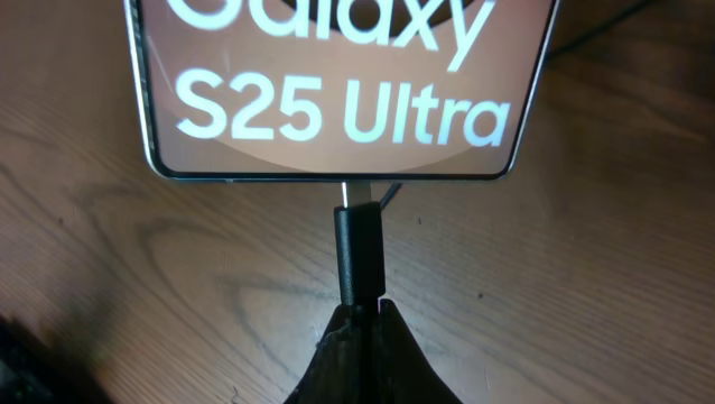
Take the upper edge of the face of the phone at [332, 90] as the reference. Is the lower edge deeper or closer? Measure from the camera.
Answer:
Deeper
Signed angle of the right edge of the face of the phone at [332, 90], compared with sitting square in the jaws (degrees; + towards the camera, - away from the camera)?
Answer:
-14
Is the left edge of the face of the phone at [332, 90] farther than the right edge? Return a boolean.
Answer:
False
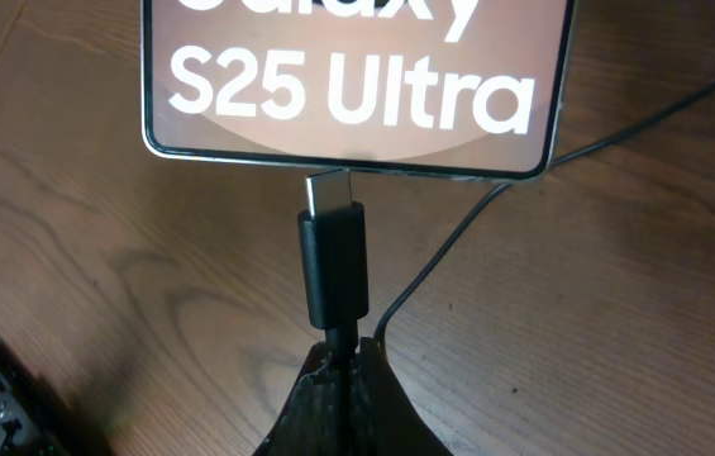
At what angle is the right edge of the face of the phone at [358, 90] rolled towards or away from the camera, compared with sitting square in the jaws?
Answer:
4 degrees towards the camera
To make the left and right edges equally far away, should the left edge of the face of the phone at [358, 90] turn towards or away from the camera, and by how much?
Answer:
Turn it 1 degree towards the camera
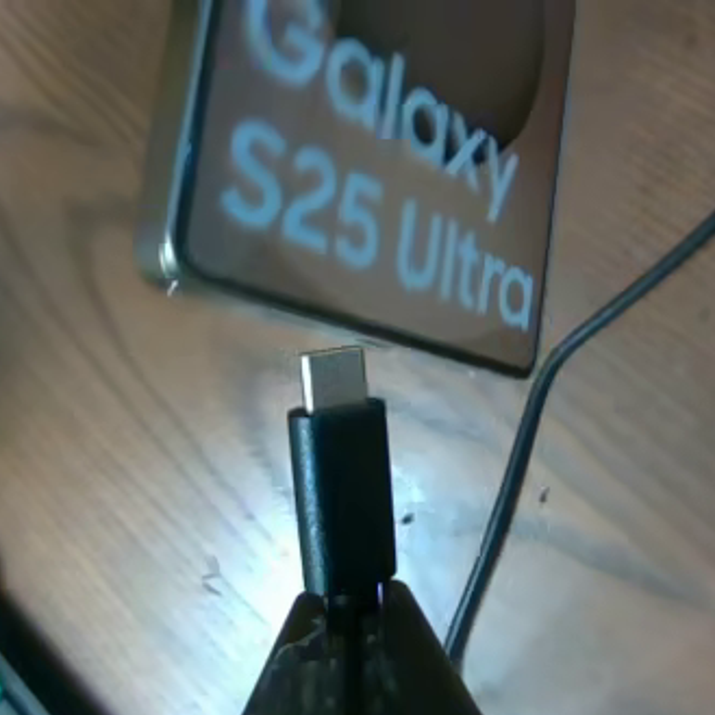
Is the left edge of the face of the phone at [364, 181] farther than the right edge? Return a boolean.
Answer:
False
